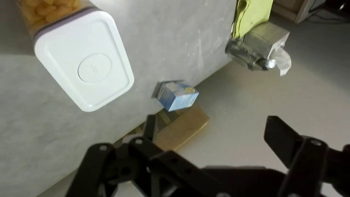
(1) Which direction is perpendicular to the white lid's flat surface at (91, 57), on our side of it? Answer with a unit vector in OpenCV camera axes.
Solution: [0.60, 0.63, -0.50]
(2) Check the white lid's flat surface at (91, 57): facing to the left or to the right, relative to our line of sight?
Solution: to the right
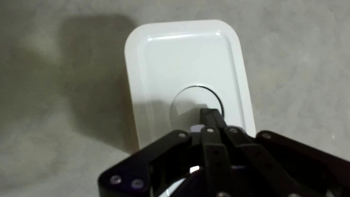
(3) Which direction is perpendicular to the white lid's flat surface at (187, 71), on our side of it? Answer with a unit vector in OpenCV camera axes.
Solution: [0.24, -0.09, -0.97]
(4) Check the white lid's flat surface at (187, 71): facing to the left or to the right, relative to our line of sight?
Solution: to the right
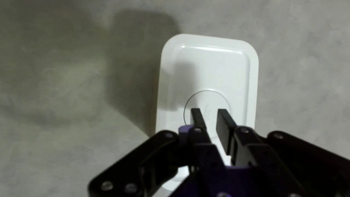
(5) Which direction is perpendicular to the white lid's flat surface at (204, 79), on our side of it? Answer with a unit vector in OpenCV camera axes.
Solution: [0.18, 0.02, -0.98]
